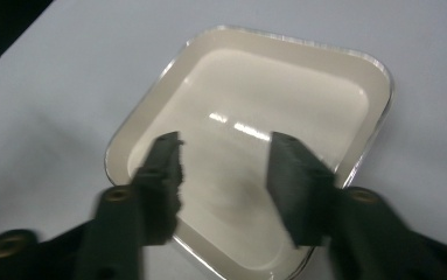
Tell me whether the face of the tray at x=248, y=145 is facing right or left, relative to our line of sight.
Left.
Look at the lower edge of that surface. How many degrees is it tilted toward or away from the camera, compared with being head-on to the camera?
Toward the camera by 25°.
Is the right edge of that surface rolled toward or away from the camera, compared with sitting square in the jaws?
Toward the camera.
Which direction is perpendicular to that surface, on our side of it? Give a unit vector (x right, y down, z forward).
(-0.27, -0.44, -0.86)
